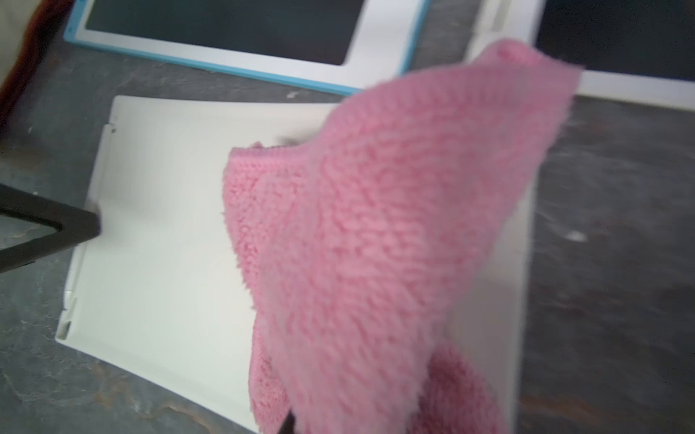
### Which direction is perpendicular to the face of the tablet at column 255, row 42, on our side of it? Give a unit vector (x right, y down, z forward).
x=-0.27, y=-0.13, z=-0.95

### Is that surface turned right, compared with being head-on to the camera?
No

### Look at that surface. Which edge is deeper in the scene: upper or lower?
Upper

